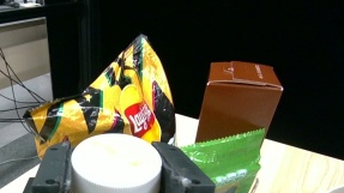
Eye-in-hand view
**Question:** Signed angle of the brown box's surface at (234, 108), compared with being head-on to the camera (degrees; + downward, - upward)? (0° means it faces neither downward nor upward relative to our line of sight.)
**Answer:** 26

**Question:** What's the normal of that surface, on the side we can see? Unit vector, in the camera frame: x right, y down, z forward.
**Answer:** x=-0.14, y=0.39, z=-0.91

